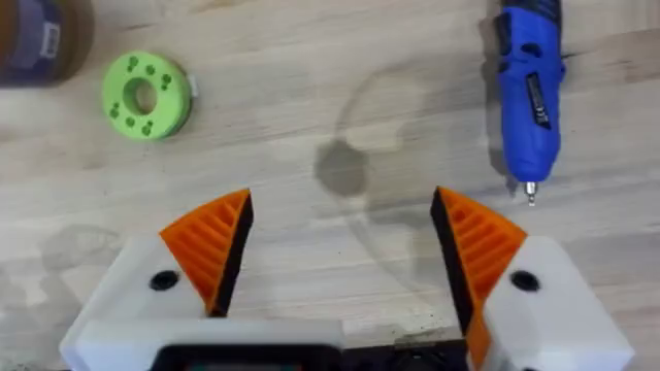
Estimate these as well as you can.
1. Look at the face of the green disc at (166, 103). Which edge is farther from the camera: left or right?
left
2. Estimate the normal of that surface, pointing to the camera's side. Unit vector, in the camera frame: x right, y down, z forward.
(-0.13, 0.18, -0.97)
